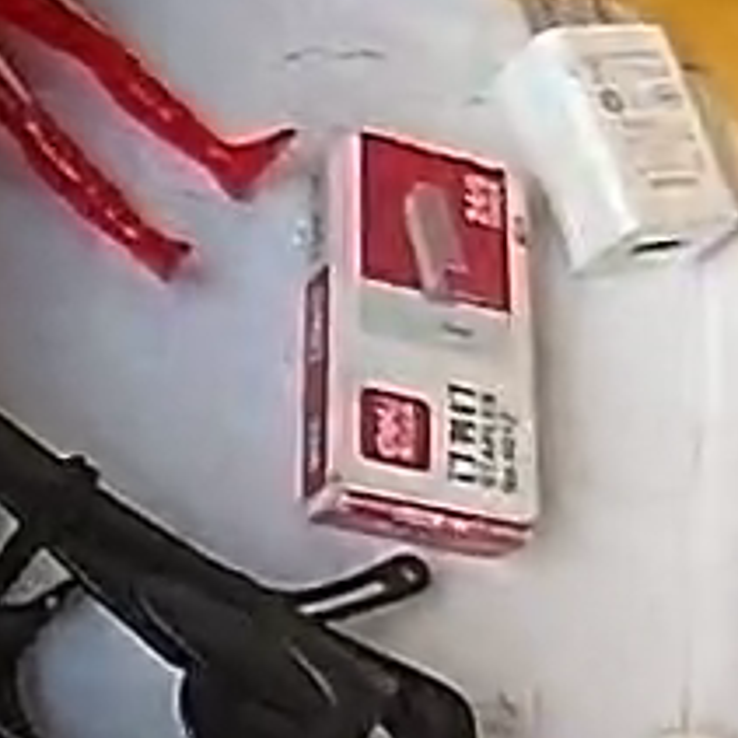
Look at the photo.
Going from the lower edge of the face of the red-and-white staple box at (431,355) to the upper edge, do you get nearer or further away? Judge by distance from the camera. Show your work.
Normal (right, down, forward): (0.41, -0.41, -0.81)
Result: Further away
